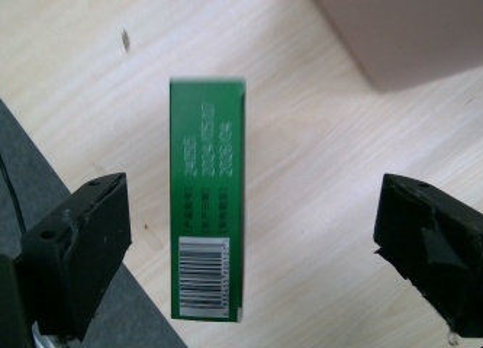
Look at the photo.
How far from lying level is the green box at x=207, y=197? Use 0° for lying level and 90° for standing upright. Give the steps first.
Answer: Ends: upper x=205, y=79; lower x=208, y=322
Axis, lower to upper (right, down, forward): [0.00, -1.00, -0.07]
Up: [0.03, 0.07, -1.00]
Result: 0 degrees.
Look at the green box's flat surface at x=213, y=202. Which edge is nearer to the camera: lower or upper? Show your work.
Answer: Normal (right, down, forward): [-0.02, 0.08, -1.00]
Result: The upper edge.
